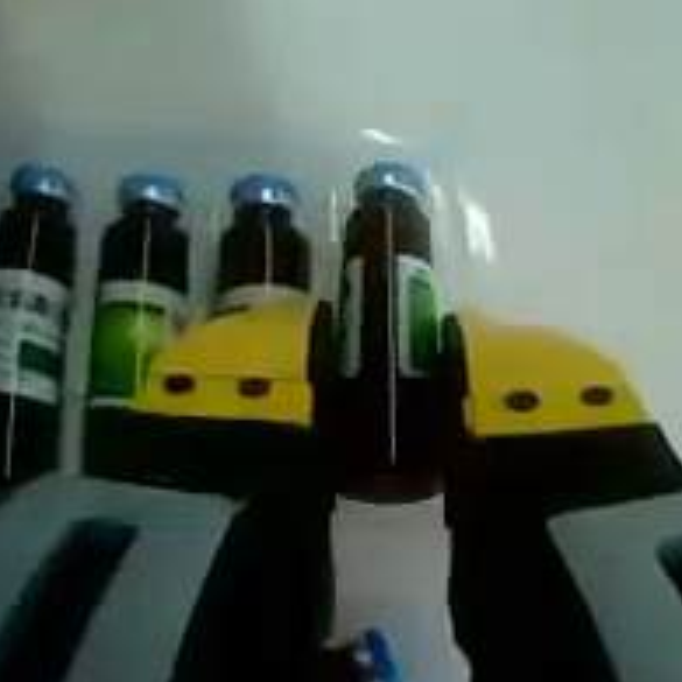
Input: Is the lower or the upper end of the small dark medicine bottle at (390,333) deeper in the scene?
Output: upper
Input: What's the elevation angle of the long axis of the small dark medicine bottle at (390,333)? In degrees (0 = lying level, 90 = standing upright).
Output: 8°
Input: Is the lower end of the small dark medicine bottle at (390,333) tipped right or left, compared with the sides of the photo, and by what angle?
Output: 0°
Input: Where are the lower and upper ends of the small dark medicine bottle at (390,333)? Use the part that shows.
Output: (390,498) and (391,166)
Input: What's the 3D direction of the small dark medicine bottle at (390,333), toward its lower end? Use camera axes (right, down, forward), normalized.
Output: (-0.05, 0.90, -0.43)
